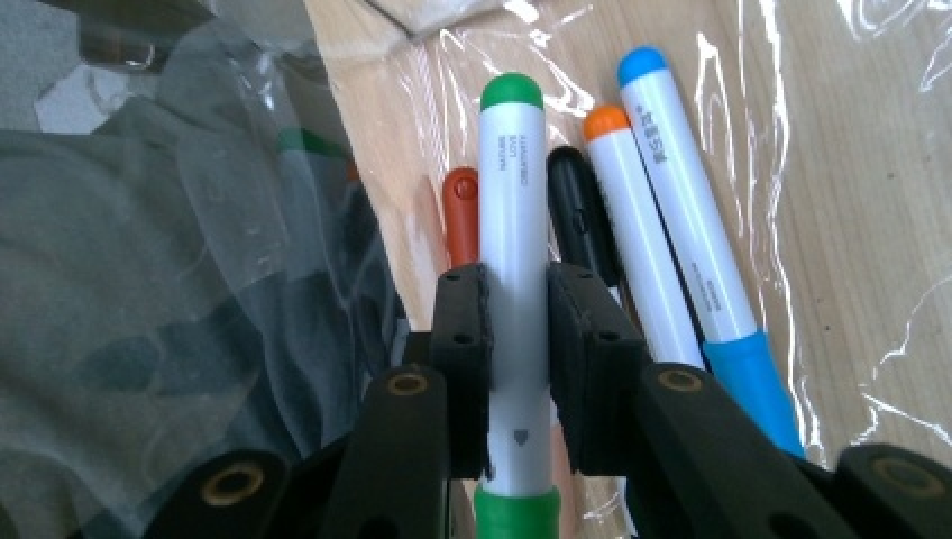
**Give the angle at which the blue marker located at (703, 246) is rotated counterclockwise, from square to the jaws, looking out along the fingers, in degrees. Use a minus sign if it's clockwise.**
20

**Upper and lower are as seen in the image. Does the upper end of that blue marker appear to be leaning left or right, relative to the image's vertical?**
Left

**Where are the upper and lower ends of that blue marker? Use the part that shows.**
(633, 50) and (776, 458)

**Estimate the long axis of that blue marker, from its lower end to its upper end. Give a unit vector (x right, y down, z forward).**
x=-0.31, y=-0.95, z=0.04

